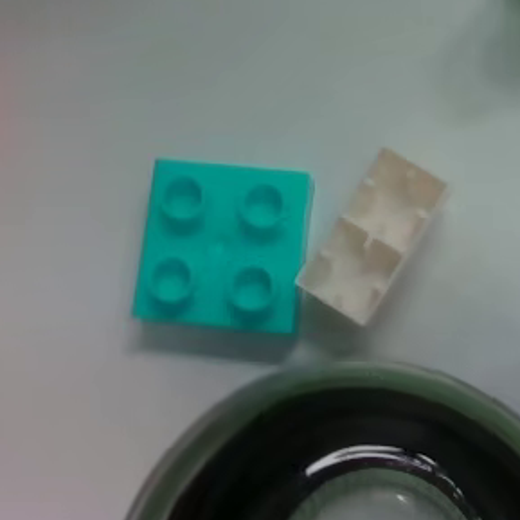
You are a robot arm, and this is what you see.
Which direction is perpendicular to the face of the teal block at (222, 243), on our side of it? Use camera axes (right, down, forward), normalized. [-0.16, -0.12, -0.98]
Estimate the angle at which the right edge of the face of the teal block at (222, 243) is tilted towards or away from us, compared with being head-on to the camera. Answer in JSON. {"direction": "towards", "degrees": 11}
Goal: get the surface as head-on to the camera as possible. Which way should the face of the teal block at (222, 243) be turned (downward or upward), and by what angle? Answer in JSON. {"turn": "down", "degrees": 8}
